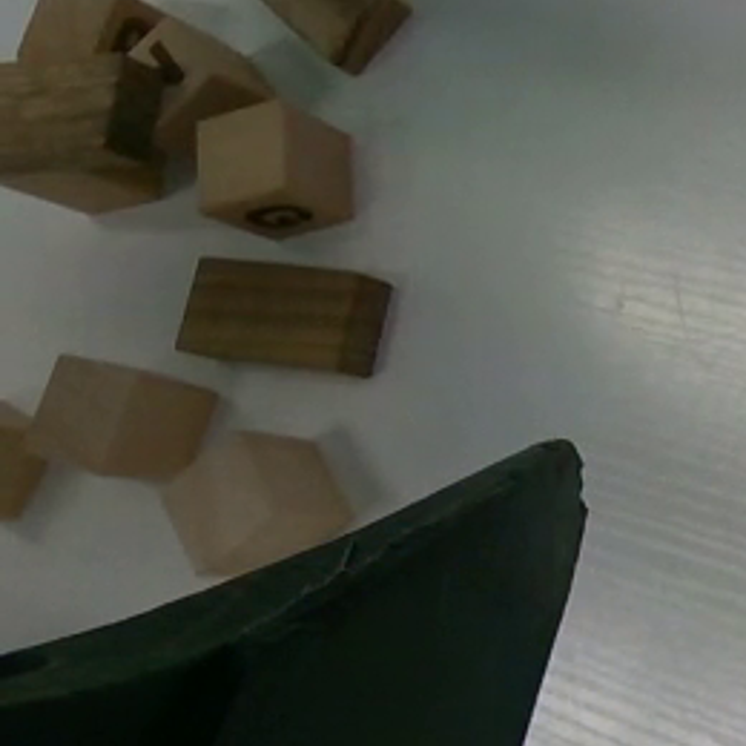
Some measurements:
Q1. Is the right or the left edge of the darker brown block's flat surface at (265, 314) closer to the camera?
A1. The right edge.

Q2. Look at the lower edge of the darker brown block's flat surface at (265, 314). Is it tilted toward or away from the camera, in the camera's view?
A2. Toward the camera.

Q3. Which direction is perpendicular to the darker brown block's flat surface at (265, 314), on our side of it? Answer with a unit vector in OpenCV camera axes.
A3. [-0.62, -0.16, -0.77]

